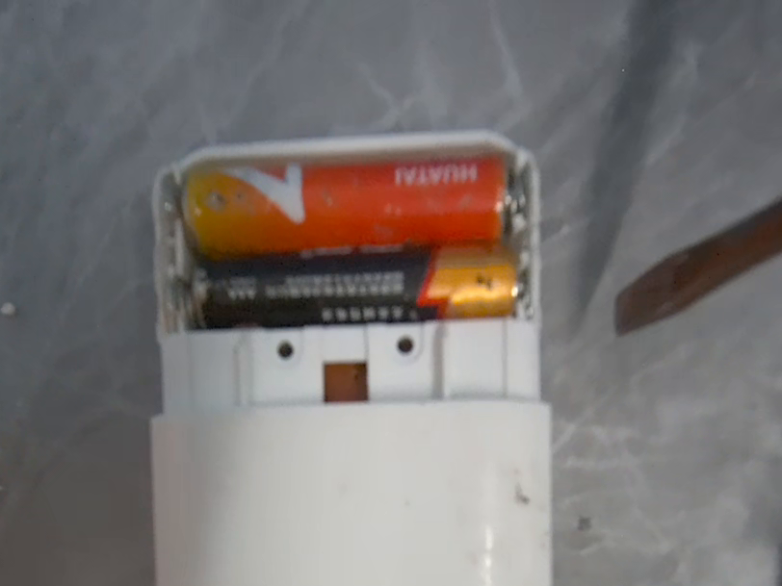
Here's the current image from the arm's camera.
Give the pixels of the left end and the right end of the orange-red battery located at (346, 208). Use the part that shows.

(185, 213) and (507, 203)

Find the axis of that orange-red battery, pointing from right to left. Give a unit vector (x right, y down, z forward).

(-1.00, 0.02, 0.00)

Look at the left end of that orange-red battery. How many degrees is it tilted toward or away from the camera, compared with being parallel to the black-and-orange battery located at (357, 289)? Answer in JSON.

{"direction": "toward", "degrees": 1}

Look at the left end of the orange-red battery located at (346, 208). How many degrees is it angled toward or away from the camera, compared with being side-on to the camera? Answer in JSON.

{"direction": "away", "degrees": 3}

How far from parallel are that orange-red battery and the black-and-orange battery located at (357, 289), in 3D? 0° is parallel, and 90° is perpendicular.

2 degrees

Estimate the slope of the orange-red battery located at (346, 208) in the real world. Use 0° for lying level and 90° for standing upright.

11 degrees

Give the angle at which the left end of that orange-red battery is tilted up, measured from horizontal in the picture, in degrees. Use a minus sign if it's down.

-2

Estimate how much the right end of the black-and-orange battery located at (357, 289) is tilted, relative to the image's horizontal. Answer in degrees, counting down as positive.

-3

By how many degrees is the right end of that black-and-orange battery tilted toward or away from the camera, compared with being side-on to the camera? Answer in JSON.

{"direction": "toward", "degrees": 4}

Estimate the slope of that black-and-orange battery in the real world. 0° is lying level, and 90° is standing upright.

9 degrees

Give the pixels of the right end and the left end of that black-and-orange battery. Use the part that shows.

(519, 282) and (195, 296)

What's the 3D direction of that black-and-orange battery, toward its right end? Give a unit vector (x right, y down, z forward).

(1.00, -0.03, -0.02)

